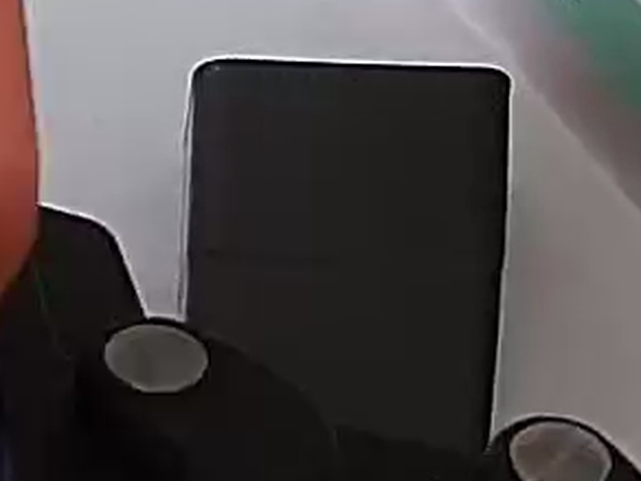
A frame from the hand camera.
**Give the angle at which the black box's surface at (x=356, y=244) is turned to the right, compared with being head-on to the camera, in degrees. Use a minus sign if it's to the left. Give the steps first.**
Normal (right, down, forward): (0.16, -0.24, -0.96)
Result: 11

